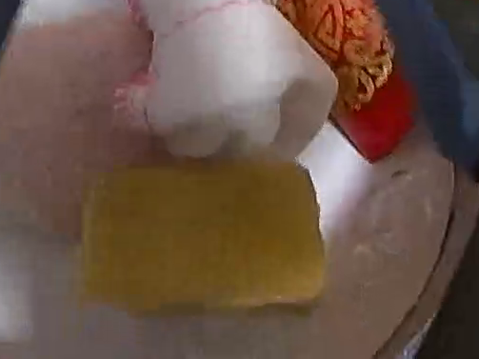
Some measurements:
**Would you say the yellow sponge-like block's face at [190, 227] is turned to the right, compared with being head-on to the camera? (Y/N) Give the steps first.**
Normal (right, down, forward): (-0.07, -0.20, -0.98)
Result: N

